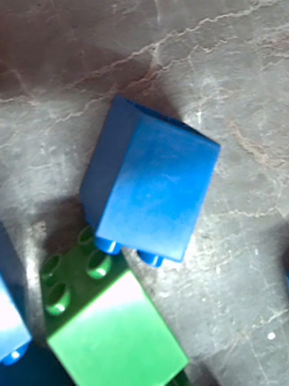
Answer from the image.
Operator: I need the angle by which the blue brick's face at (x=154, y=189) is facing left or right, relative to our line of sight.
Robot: 20 degrees right
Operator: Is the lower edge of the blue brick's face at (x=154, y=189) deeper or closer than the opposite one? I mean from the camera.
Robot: Deeper
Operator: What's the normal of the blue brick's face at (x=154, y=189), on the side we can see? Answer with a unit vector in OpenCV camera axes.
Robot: (0.29, 0.36, -0.89)
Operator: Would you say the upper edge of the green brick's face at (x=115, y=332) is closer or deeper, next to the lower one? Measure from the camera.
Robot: Closer
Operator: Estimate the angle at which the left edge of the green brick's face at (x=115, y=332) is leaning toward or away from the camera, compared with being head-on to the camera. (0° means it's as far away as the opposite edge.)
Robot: 19 degrees toward
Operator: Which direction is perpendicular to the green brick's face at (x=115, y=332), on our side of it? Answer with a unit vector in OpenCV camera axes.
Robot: (0.33, 0.34, -0.88)
